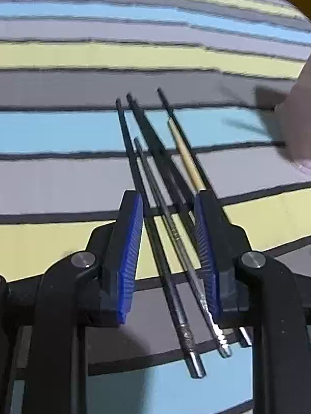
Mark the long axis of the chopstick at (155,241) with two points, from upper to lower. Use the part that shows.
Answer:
(117,99) and (199,378)
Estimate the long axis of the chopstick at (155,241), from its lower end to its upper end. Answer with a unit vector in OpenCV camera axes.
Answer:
[-0.26, -0.88, 0.40]
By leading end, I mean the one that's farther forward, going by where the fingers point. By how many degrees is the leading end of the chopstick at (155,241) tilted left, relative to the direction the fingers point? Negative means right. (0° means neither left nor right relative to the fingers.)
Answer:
19
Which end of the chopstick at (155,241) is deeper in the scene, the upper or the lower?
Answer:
the upper end
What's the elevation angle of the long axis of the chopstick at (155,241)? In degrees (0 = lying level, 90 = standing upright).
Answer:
1 deg
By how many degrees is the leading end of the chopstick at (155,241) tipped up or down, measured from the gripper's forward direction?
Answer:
34 deg up
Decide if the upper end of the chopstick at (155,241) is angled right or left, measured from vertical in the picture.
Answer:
left
